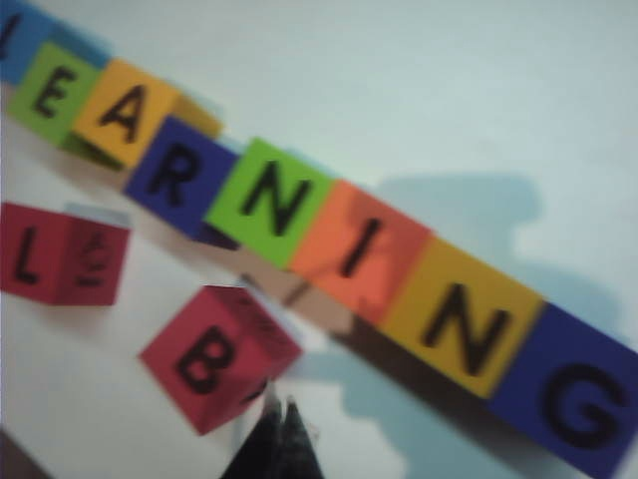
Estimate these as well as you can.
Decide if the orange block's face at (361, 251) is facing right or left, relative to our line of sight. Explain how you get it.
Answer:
Normal (right, down, forward): [-0.26, -0.12, -0.96]
Result: left
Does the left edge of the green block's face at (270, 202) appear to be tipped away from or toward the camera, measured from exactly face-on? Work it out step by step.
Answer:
Normal (right, down, forward): [-0.25, -0.12, -0.96]
Result: away from the camera
